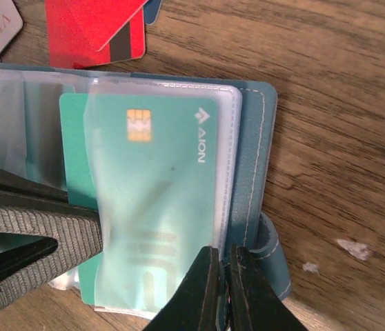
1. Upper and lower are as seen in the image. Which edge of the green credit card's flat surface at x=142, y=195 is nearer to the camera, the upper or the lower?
The upper edge
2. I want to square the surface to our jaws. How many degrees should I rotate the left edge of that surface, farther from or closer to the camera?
Turn it closer to the camera by 7°
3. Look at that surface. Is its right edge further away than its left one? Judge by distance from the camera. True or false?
False
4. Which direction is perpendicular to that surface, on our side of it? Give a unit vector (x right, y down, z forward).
[-0.22, 0.16, -0.96]
